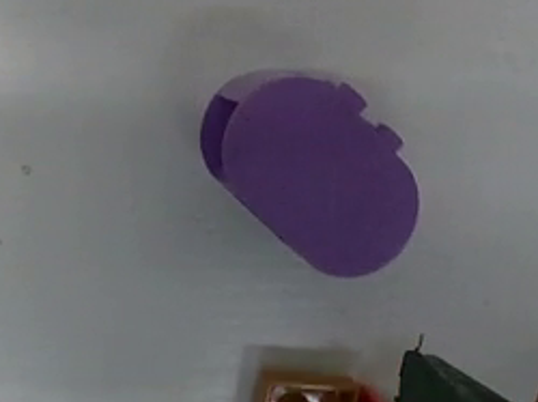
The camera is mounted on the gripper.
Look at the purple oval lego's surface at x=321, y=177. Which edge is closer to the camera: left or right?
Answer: left
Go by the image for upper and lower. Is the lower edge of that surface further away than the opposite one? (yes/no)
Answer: yes
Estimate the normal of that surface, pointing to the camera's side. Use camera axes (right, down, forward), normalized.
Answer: x=0.26, y=0.21, z=-0.94
